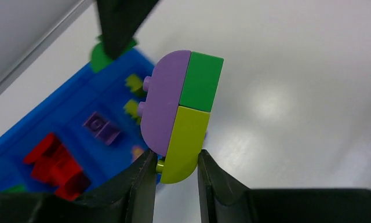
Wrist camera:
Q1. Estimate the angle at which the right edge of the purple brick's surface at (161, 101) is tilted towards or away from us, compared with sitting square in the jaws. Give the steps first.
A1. Normal (right, down, forward): x=-0.07, y=0.01, z=-1.00
Line between the fingertips: x=1.00, y=-0.01, z=-0.01
Result: towards by 3 deg

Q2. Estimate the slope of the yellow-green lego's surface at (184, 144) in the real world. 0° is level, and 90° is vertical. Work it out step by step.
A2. Normal (right, down, forward): x=0.03, y=0.05, z=-1.00
Up: x=-0.14, y=-0.36, z=-0.92
Result: 26 deg

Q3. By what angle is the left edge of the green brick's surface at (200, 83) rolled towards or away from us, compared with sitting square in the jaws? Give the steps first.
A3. Normal (right, down, forward): x=0.01, y=0.02, z=-1.00
Line between the fingertips: x=1.00, y=-0.01, z=-0.01
Result: towards by 1 deg

